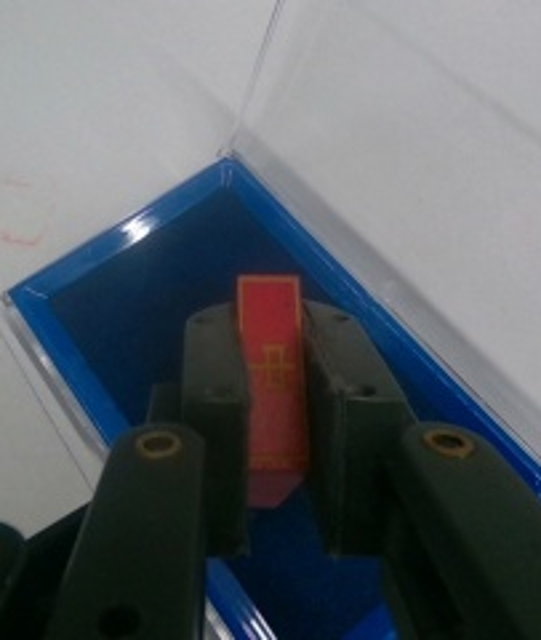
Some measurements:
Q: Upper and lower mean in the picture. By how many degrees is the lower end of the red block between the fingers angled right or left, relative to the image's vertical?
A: 3 deg right.
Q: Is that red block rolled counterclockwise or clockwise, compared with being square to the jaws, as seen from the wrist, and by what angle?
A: 1 deg counterclockwise.
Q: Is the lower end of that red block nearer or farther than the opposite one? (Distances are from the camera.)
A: Nearer.
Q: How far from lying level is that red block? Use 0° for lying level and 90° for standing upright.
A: 0 deg.
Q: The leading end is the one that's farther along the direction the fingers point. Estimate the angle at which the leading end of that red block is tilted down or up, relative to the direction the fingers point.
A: 47 deg up.
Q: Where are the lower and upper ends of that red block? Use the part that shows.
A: (x=281, y=505) and (x=269, y=274)
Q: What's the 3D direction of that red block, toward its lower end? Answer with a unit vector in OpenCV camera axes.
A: (0.05, 0.91, -0.42)
